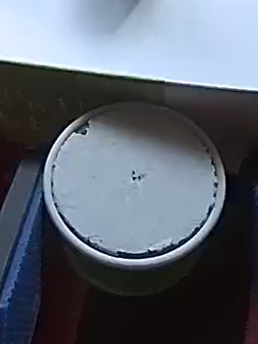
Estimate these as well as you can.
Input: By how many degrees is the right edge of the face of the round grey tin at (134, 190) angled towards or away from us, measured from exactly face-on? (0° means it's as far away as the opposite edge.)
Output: Away from us by 1°
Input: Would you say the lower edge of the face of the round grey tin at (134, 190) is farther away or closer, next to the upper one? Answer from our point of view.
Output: Closer
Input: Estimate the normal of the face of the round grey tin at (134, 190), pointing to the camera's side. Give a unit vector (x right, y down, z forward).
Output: [0.02, -0.47, -0.88]
